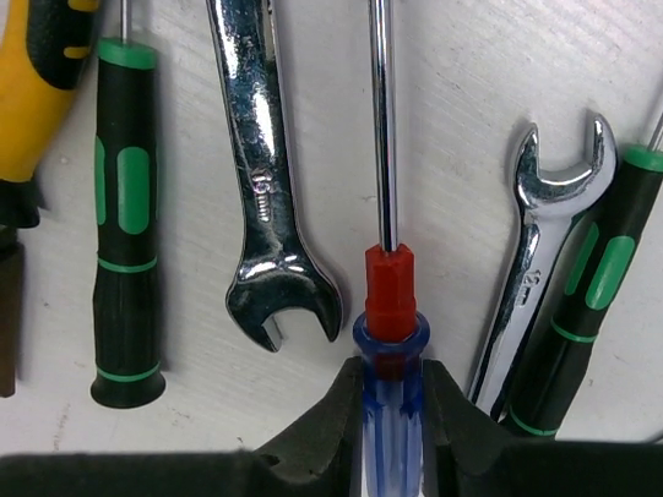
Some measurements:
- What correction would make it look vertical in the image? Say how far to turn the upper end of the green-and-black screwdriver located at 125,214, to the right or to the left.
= 0 deg
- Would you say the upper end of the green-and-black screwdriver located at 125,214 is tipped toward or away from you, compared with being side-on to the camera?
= toward me
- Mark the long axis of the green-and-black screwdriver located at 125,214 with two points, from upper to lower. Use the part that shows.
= 127,0 and 124,407
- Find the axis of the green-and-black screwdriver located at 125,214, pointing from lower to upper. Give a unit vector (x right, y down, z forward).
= x=0.21, y=-0.89, z=-0.41
